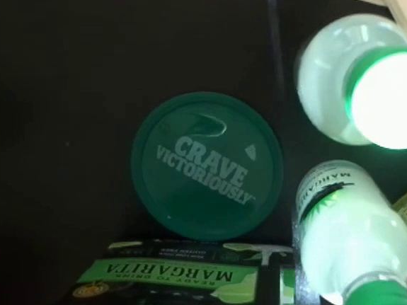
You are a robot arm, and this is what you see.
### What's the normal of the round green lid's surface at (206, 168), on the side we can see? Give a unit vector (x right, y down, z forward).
x=-0.13, y=0.17, z=-0.98

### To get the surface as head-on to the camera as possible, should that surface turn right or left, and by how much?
Turn it 7° right

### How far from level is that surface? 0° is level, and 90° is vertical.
1°

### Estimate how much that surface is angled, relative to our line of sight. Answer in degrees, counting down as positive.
12

